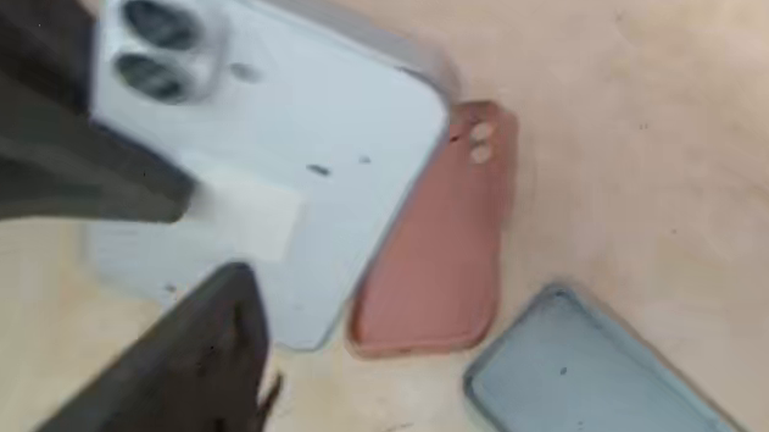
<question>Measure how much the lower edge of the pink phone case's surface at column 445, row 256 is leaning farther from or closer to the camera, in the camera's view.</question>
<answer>closer by 35 deg</answer>
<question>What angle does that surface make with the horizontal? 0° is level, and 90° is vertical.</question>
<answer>0 deg</answer>
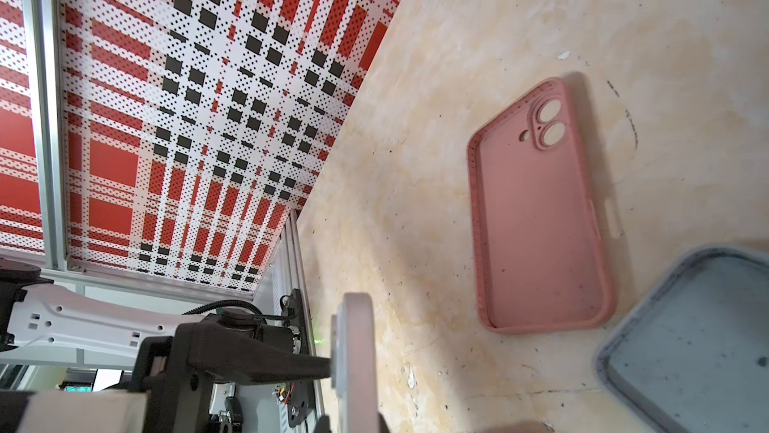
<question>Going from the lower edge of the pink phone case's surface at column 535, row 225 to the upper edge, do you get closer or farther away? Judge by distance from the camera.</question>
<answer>farther away</answer>
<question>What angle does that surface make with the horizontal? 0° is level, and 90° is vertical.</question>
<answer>0 deg</answer>
